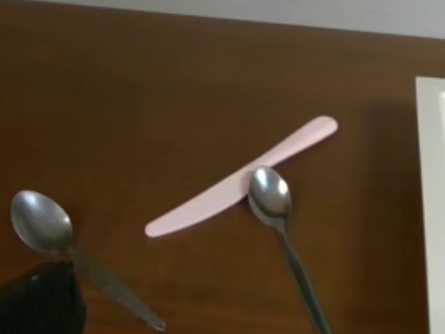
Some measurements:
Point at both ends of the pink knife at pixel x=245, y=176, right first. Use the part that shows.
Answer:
x=332, y=116 and x=151, y=241
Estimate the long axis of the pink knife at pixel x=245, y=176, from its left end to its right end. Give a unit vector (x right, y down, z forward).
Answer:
[0.72, -0.47, 0.50]
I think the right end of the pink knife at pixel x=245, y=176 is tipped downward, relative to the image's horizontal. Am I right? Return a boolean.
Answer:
false
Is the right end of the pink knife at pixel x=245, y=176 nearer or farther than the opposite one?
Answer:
farther
